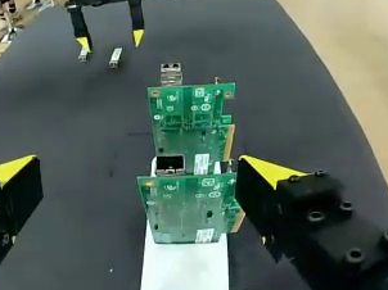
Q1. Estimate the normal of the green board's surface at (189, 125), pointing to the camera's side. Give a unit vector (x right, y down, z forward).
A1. [0.07, 0.80, -0.59]

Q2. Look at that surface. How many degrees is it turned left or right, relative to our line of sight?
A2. 6 degrees right

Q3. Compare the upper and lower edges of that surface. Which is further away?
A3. The lower edge

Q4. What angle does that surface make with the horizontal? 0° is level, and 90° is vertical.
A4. 89 degrees

